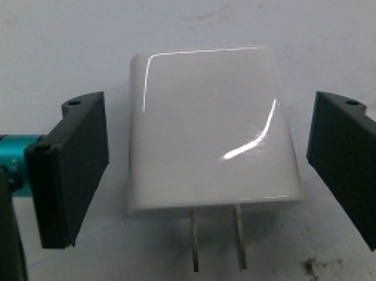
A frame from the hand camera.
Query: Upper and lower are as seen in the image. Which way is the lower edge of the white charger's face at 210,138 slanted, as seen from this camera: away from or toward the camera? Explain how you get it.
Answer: Normal (right, down, forward): (-0.02, -0.32, -0.95)
Result: toward the camera
